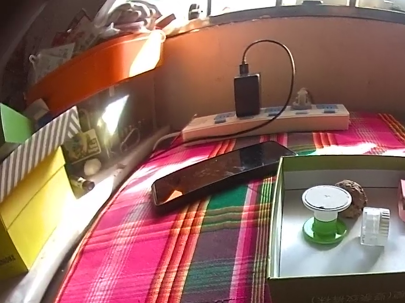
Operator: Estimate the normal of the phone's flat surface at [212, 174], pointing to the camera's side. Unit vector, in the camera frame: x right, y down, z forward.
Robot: (-0.22, -0.92, -0.32)
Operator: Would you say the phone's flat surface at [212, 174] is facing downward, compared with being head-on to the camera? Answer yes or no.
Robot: No
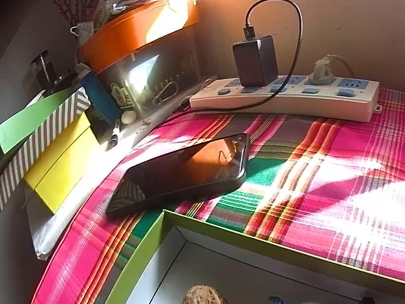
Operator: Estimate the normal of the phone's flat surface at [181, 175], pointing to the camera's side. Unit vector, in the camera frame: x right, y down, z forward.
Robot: (-0.37, -0.79, -0.48)
